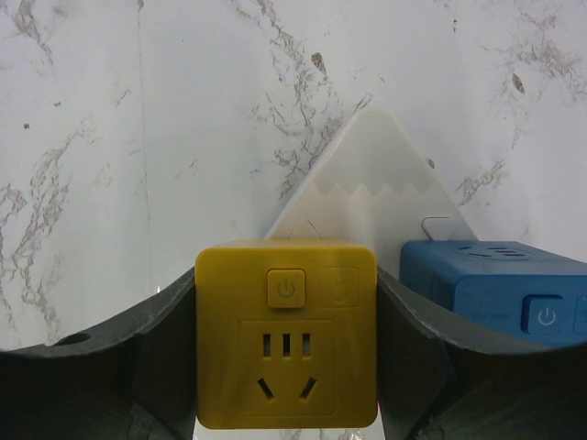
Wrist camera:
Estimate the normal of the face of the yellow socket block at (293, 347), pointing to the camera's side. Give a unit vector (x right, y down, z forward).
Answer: (0.01, -0.11, -0.99)
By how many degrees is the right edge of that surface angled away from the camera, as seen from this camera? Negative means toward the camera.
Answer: 1
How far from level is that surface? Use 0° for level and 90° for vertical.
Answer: 1 degree
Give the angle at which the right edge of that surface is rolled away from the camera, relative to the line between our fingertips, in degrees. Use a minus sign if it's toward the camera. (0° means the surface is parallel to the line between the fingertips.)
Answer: 0
